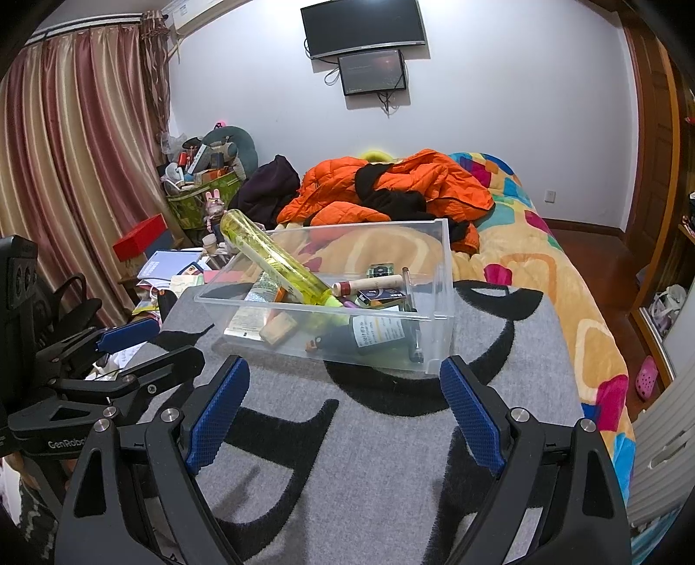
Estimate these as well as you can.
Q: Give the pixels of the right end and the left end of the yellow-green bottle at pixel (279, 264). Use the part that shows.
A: (336, 311) and (223, 215)
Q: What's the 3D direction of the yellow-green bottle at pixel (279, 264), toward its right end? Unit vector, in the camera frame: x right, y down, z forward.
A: x=0.76, y=0.59, z=-0.26
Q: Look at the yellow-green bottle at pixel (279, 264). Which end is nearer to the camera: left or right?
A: Right
